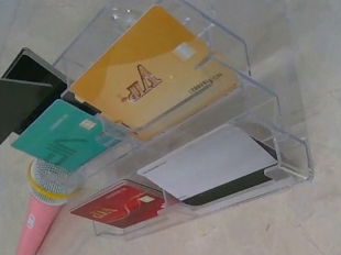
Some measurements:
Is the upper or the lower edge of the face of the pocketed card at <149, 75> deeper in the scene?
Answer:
lower
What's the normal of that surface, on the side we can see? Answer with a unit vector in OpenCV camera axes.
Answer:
[-0.20, 0.78, -0.59]
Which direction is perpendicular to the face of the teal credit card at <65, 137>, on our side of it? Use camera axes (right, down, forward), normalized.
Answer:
[-0.12, 0.82, -0.56]
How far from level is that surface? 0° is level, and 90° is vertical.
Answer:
70°
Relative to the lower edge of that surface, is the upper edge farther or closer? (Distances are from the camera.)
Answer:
closer
